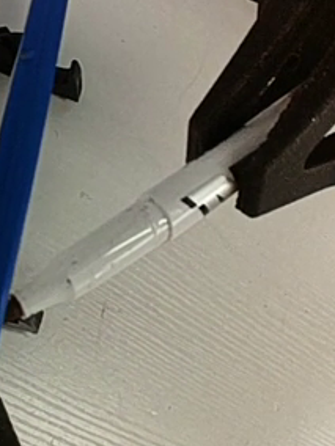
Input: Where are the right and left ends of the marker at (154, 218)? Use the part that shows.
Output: (292, 109) and (8, 318)
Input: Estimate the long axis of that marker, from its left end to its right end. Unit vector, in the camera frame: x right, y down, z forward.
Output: x=0.72, y=-0.53, z=0.45
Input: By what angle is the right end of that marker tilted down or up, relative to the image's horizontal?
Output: 36 deg up
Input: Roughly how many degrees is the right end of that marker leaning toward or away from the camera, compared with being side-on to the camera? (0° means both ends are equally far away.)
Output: 29 deg away
